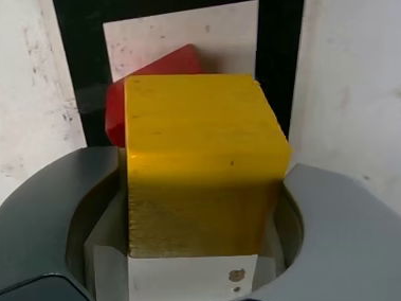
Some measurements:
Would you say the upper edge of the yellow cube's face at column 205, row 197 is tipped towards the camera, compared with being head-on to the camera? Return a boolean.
True
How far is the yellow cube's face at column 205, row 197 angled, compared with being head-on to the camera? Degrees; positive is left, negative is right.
-9
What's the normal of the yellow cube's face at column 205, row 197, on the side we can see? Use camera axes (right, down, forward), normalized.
x=0.13, y=0.47, z=-0.87
